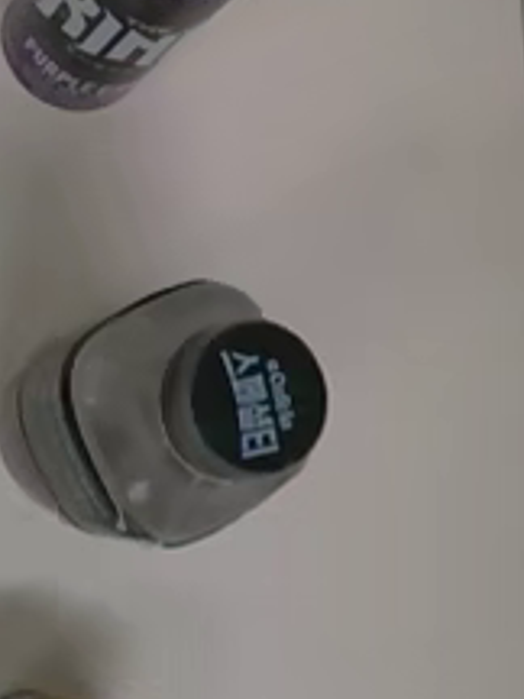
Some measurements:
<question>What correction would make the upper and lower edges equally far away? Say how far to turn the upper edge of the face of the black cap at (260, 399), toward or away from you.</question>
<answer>turn it 4° toward me</answer>
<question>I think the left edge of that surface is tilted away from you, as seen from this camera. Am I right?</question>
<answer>no</answer>
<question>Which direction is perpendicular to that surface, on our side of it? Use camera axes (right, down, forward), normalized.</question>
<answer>(0.37, -0.10, -0.92)</answer>
